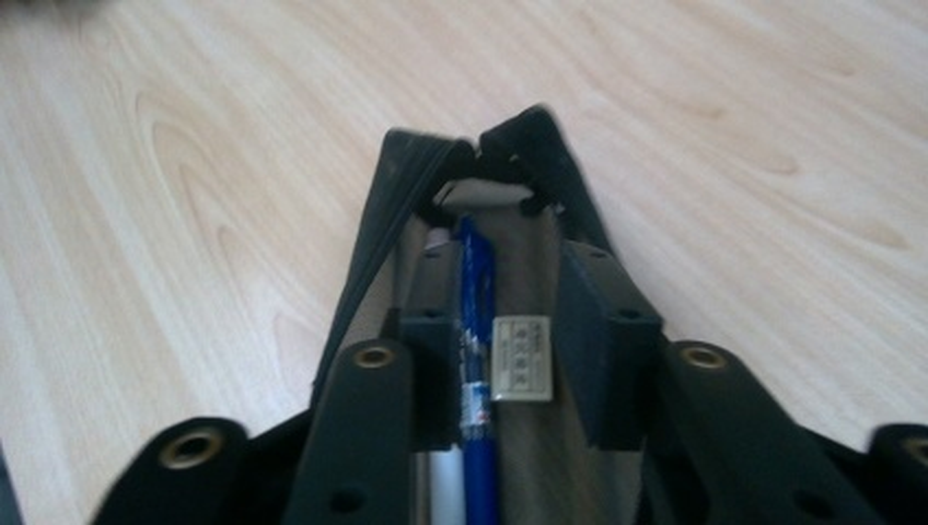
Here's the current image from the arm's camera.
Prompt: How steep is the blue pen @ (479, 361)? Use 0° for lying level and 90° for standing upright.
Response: 0°

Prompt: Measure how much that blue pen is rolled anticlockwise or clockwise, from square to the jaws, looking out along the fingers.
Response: 1° clockwise

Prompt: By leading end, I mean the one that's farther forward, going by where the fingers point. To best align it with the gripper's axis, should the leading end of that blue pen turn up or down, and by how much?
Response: turn it 49° down

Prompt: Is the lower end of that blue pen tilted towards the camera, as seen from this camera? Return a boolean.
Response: true

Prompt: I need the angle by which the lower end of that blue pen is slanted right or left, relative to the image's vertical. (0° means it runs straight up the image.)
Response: 0°

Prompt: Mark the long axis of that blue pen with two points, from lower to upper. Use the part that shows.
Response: (478, 523) and (479, 217)

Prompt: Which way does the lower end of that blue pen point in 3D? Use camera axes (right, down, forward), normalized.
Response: x=-0.02, y=0.92, z=-0.38

